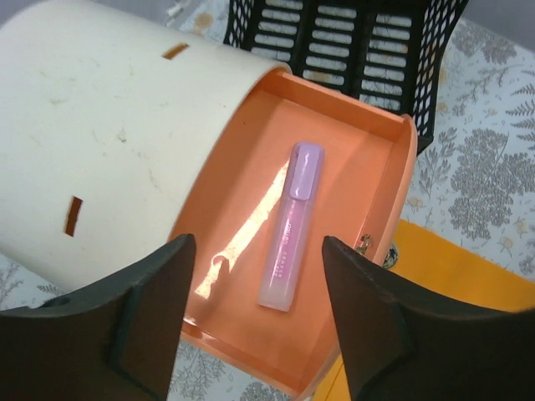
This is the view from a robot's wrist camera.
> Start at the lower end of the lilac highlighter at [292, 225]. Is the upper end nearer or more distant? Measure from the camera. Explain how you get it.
Ends: upper [312, 143]; lower [272, 308]
Axis, lower to upper (right, down, forward): (0.25, -0.94, 0.23)
Result: more distant
